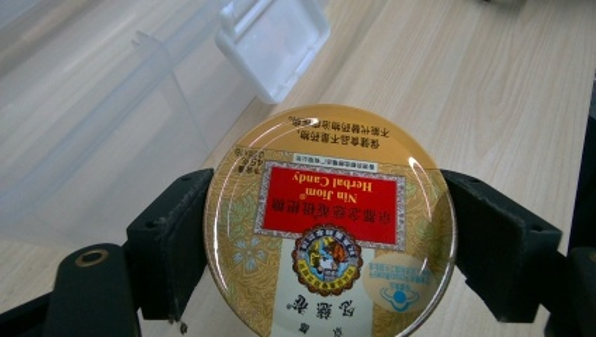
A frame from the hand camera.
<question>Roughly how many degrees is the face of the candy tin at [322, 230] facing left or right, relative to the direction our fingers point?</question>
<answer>2° right</answer>
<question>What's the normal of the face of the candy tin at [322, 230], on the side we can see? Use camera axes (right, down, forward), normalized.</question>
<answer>(0.03, -0.31, -0.95)</answer>
